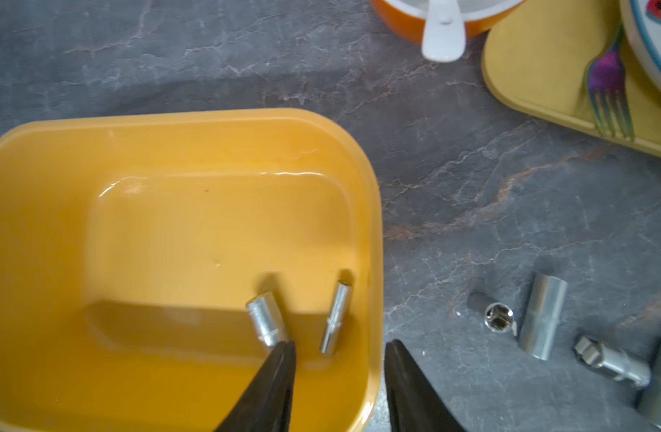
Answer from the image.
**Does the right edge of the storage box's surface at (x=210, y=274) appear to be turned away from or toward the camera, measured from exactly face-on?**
Toward

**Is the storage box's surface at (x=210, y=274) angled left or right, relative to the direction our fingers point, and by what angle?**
Left by 7°

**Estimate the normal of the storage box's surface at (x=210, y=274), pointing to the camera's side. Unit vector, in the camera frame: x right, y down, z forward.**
[-0.15, -0.05, -0.99]

